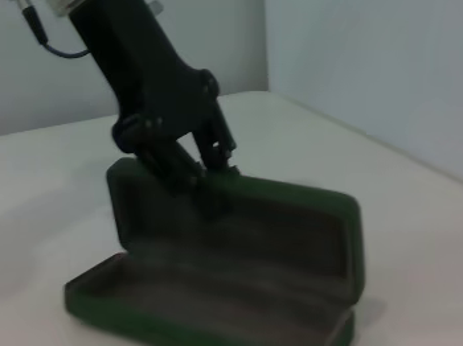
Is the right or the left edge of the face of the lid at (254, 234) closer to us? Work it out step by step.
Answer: Normal (right, down, forward): [-0.49, 0.43, -0.76]
Result: right
